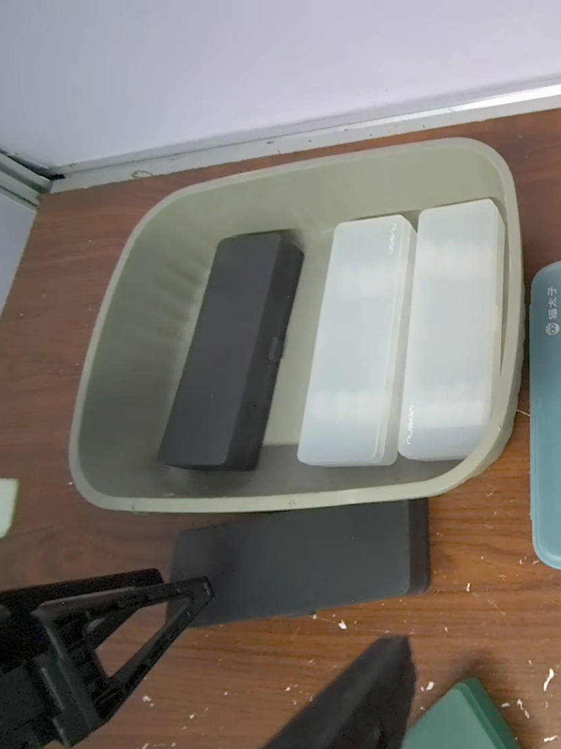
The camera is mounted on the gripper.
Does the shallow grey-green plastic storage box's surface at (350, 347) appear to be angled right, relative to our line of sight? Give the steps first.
Normal (right, down, forward): (-0.65, -0.30, -0.69)
Result: Nope.
